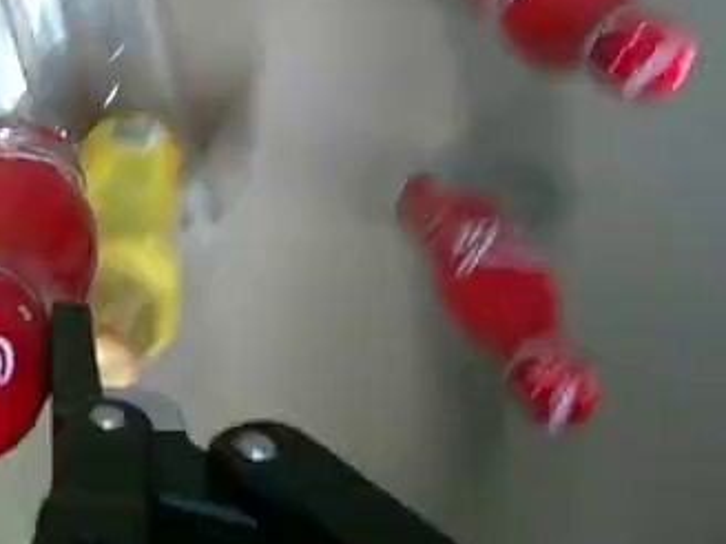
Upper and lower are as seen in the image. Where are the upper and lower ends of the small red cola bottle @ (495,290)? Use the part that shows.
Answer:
(425,170) and (575,425)
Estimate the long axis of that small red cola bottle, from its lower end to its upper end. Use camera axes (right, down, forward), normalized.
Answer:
[-0.27, -0.72, 0.64]
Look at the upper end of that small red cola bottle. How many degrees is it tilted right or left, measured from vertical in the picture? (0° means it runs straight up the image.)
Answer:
30 degrees left
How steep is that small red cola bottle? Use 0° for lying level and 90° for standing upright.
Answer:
70 degrees
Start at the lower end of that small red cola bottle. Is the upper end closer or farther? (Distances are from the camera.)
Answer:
farther
